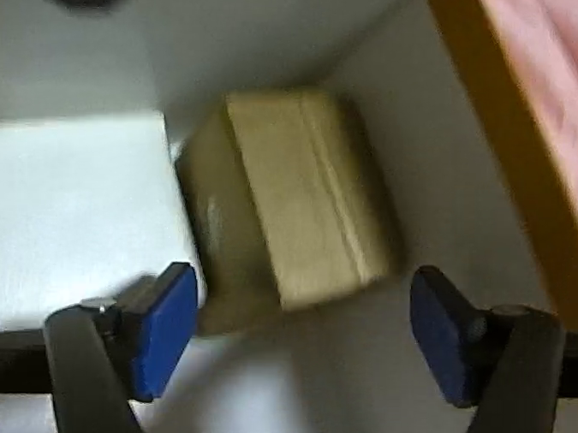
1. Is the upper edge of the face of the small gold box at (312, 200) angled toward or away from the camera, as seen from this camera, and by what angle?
20 deg away
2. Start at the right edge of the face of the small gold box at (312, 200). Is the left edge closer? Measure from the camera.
yes
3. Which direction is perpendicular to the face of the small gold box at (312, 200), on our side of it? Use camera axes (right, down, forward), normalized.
[0.43, -0.29, -0.85]
